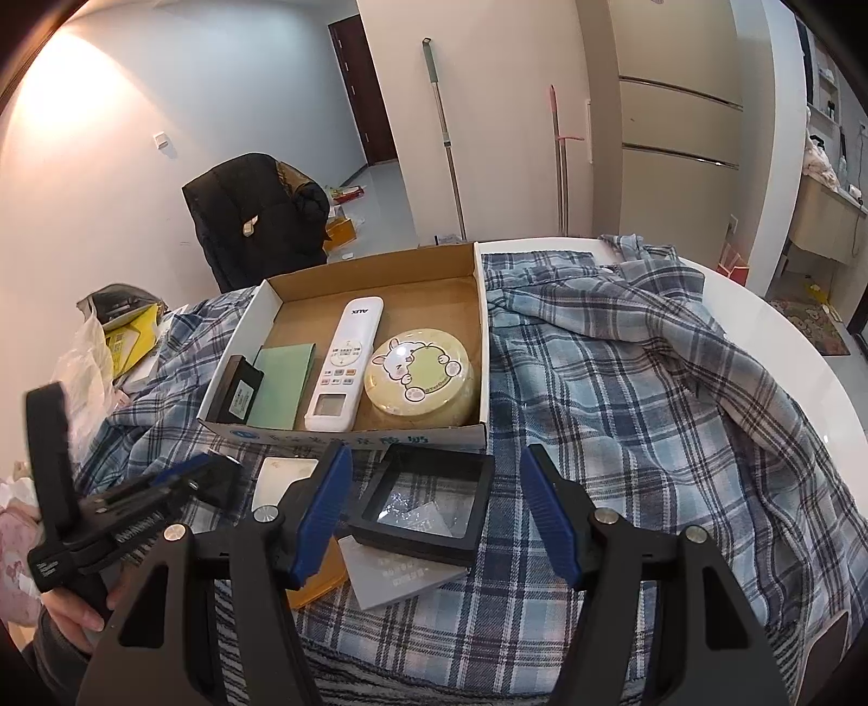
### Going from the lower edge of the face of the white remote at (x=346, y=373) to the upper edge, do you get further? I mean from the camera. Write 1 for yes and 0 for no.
1

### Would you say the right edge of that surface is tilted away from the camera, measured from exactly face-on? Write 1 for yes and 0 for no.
0

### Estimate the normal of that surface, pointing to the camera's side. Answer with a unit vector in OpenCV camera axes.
[-0.18, -0.63, -0.75]

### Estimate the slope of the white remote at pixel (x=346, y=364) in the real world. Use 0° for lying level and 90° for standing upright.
4 degrees.

